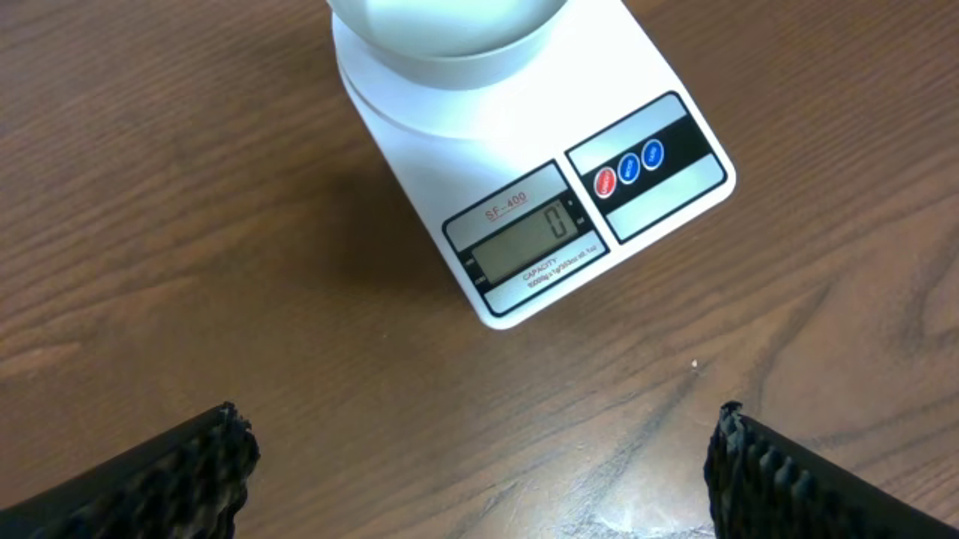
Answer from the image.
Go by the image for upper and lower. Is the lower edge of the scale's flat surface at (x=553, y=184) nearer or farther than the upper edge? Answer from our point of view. nearer
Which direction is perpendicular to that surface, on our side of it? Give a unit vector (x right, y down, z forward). x=0.00, y=-0.08, z=-1.00
